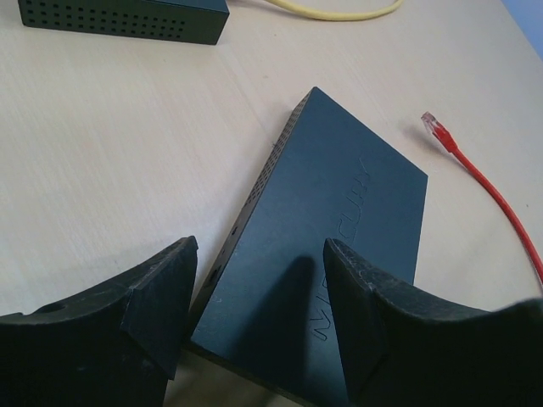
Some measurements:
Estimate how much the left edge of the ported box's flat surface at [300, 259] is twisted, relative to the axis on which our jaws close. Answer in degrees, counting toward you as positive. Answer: 29
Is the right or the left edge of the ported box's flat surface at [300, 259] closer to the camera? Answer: left
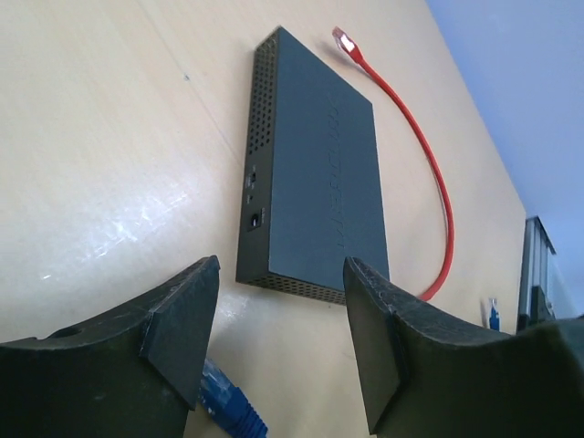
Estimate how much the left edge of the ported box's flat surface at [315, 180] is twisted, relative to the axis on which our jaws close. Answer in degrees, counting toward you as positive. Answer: 44
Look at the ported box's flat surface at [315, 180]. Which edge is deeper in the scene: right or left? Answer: right
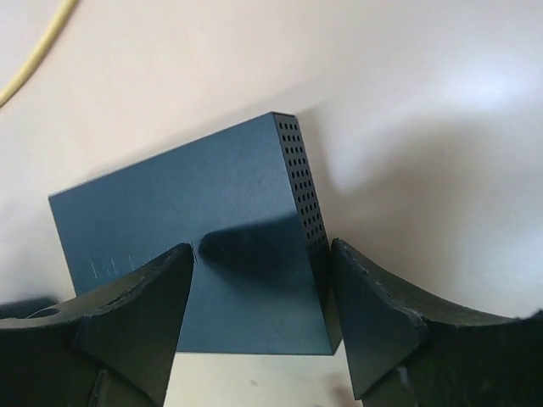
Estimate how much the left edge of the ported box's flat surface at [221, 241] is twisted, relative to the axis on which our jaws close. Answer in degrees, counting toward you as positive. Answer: -27
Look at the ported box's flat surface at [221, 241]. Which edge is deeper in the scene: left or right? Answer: left
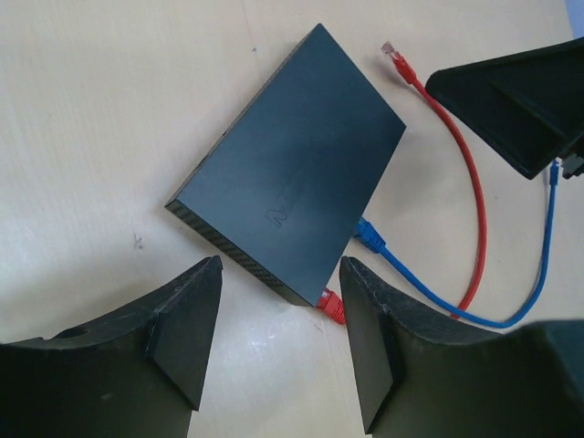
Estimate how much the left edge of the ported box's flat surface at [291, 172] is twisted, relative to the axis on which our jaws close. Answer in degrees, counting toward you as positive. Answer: 33
